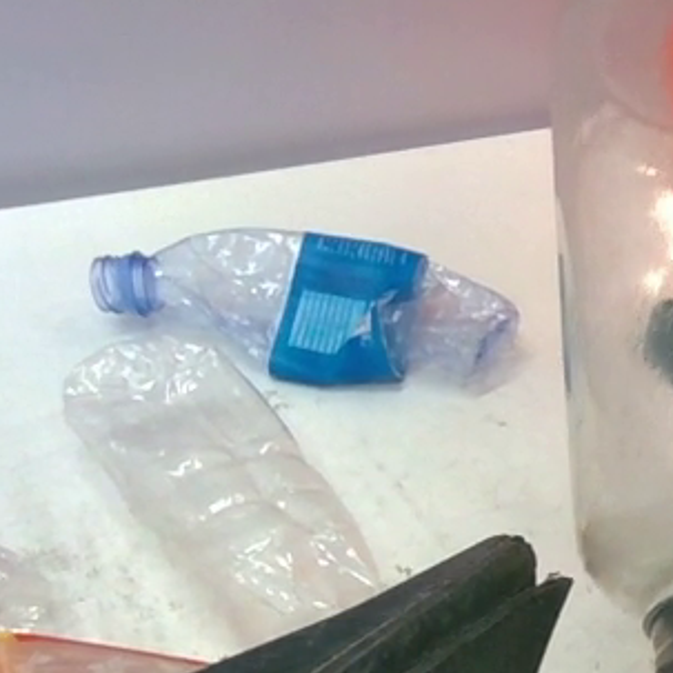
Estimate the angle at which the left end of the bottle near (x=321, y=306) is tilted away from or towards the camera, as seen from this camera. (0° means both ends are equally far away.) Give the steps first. Ends: left (x=91, y=266); right (x=513, y=340)
Axis, right to left (right, down, forward): x=-0.97, y=-0.15, z=0.18
Result: Away from the camera by 11 degrees.
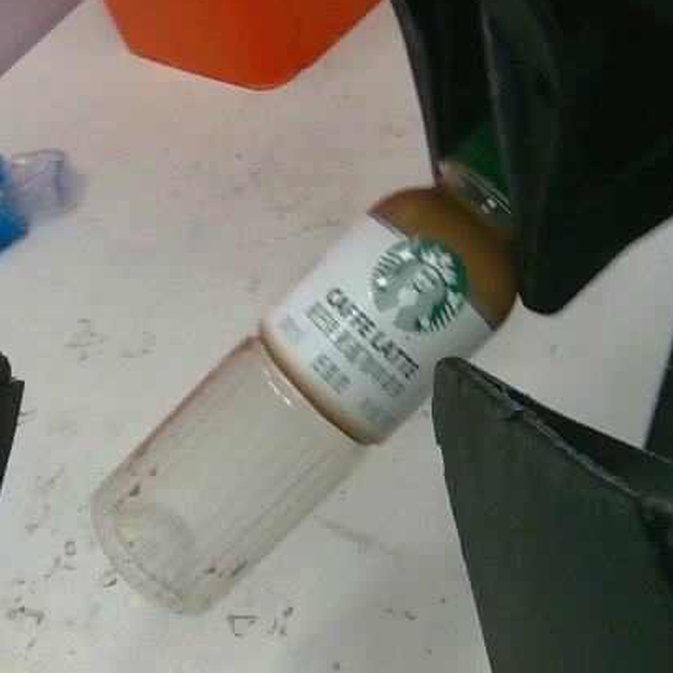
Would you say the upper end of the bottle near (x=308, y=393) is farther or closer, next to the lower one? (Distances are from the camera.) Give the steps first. Ends: upper (x=486, y=212); lower (x=124, y=579)
Axis, lower to upper (right, down, forward): x=0.69, y=-0.71, z=-0.14
Result: Closer.
